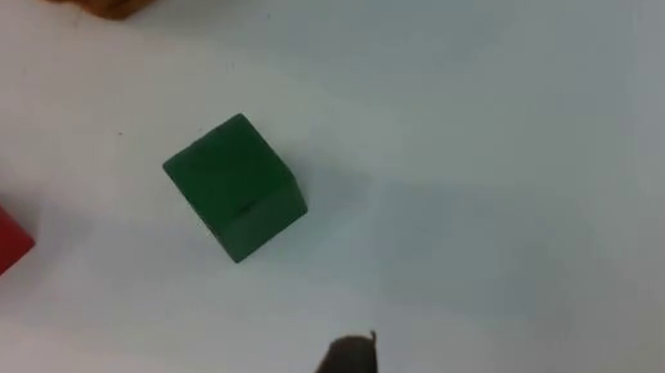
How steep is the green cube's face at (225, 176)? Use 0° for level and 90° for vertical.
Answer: 1 degree
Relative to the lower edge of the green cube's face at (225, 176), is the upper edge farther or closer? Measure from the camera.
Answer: farther
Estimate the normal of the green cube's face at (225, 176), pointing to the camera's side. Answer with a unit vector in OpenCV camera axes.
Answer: [-0.11, -0.41, -0.90]
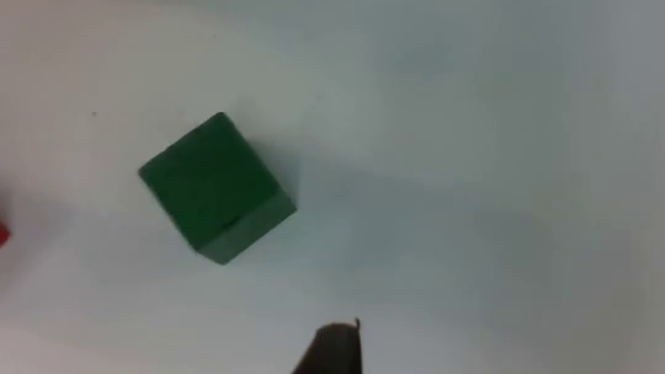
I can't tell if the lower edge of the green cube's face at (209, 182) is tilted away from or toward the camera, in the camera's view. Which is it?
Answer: toward the camera
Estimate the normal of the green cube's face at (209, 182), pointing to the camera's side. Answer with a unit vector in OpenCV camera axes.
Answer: [-0.10, -0.24, -0.97]
